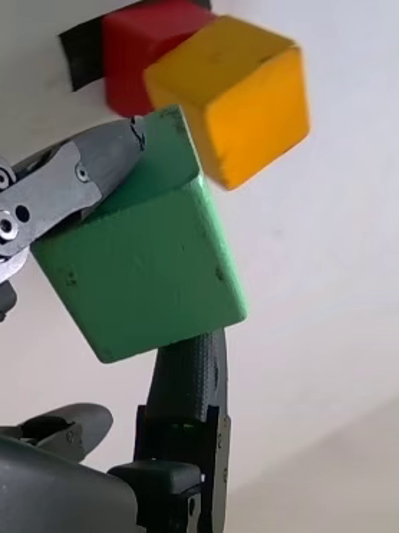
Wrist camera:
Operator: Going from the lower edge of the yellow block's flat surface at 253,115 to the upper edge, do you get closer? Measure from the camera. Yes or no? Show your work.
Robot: Normal (right, down, forward): (0.55, 0.47, -0.69)
Result: yes
